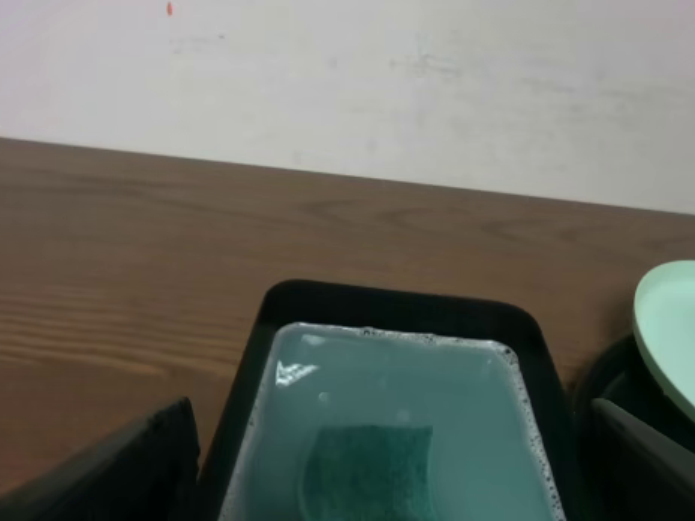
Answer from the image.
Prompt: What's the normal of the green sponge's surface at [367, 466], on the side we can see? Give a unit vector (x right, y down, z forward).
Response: (0.09, -0.84, -0.54)

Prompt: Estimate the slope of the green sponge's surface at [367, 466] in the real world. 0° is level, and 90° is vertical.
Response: 1°.

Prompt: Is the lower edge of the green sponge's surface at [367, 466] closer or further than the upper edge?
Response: Closer.

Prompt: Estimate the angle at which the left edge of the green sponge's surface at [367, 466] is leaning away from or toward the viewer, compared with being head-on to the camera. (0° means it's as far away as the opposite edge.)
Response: Toward the viewer by 8°.

